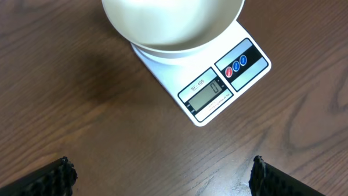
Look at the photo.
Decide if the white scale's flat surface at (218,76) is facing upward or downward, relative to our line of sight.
Upward

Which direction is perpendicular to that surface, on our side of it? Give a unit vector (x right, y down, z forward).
x=0.07, y=-0.09, z=-0.99

